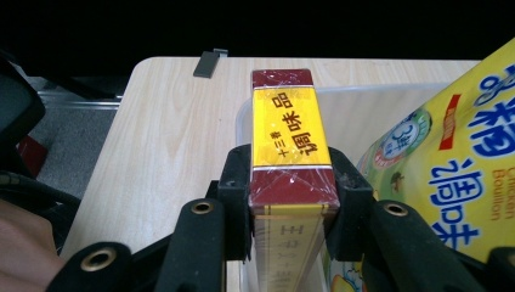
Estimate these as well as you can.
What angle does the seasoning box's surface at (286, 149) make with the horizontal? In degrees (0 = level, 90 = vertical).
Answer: 0 deg.
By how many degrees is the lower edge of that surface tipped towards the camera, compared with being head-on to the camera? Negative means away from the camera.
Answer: 34
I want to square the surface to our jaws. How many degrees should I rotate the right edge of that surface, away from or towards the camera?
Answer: 0 deg.
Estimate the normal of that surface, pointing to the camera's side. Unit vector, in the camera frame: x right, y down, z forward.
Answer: (0.01, -0.57, -0.82)
